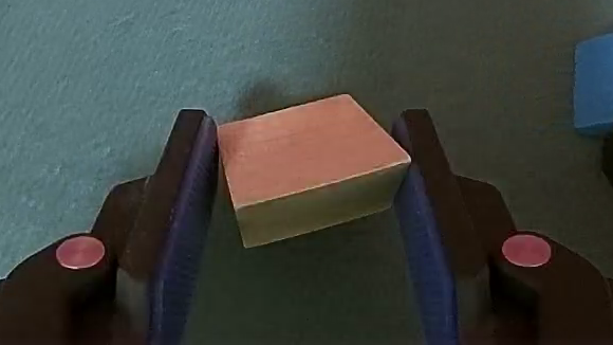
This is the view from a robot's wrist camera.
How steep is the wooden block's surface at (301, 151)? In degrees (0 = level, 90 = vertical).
33°
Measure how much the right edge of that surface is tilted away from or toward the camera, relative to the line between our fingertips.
9° toward
